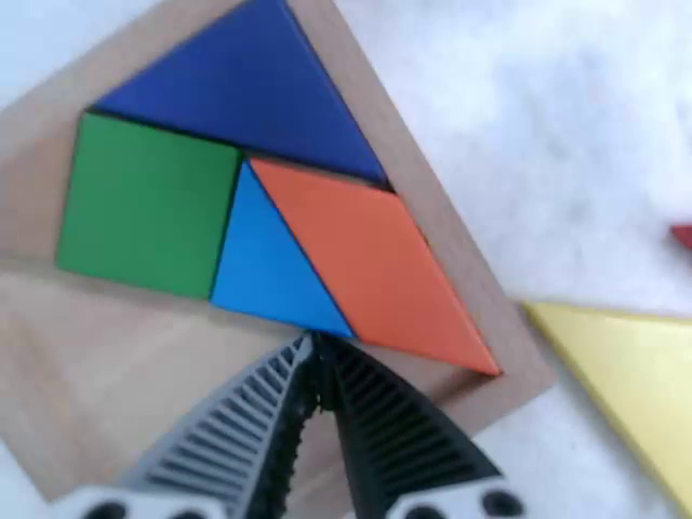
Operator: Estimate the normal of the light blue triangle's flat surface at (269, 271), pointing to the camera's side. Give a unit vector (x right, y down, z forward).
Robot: (0.00, 0.11, -0.99)
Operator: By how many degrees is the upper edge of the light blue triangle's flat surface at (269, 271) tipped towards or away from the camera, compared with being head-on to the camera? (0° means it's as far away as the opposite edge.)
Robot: 8 degrees towards
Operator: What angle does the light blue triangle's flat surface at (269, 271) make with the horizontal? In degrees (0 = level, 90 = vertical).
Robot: 2 degrees
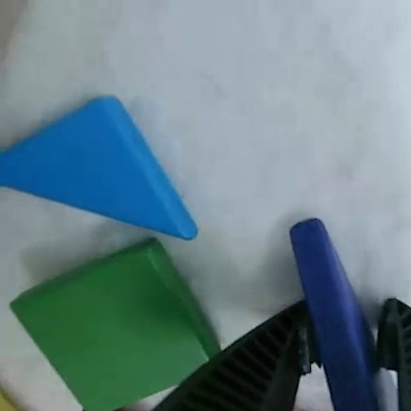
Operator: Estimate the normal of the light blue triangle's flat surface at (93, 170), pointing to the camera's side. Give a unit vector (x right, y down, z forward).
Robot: (-0.20, 0.21, -0.96)
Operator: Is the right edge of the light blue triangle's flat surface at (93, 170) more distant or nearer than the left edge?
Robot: Nearer
